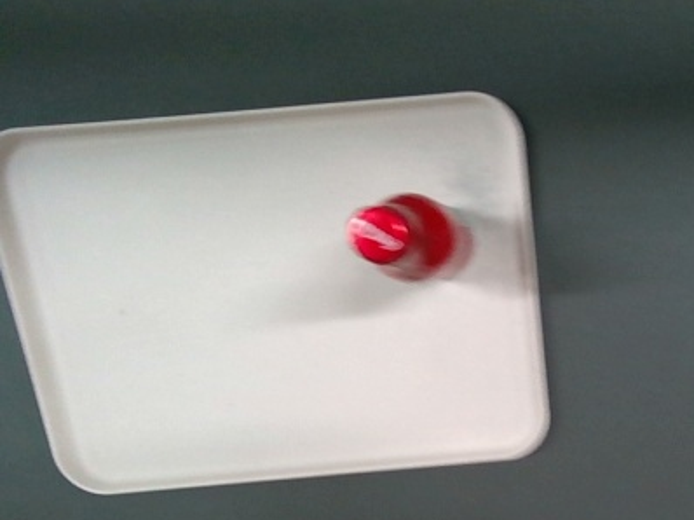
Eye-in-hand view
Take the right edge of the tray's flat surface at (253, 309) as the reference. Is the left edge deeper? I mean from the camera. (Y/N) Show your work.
Normal (right, down, forward): [-0.26, 0.01, -0.97]
Result: Y
